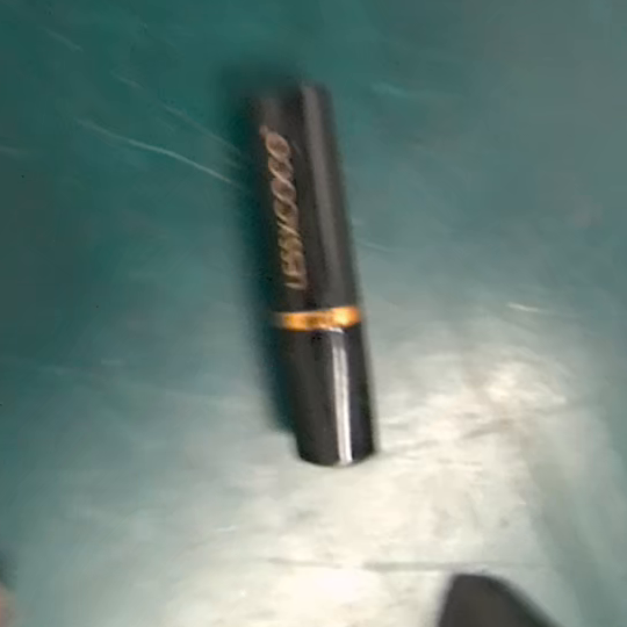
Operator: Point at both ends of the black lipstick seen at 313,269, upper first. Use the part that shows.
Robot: 289,85 and 339,465
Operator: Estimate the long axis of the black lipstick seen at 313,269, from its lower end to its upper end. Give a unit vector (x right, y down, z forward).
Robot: (-0.11, -0.98, -0.18)
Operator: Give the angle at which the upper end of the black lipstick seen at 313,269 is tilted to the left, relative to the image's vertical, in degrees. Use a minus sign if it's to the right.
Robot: 7
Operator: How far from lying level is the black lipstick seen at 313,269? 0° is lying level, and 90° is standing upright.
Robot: 1°.
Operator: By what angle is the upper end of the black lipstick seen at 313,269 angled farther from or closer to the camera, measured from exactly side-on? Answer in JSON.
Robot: {"direction": "closer", "degrees": 8}
